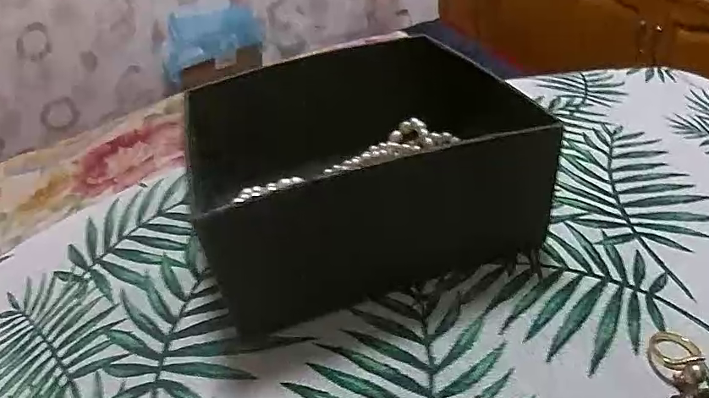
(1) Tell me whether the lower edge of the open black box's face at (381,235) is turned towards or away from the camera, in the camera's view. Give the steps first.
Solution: Normal (right, down, forward): x=0.30, y=0.51, z=-0.80
Result: Away from the camera
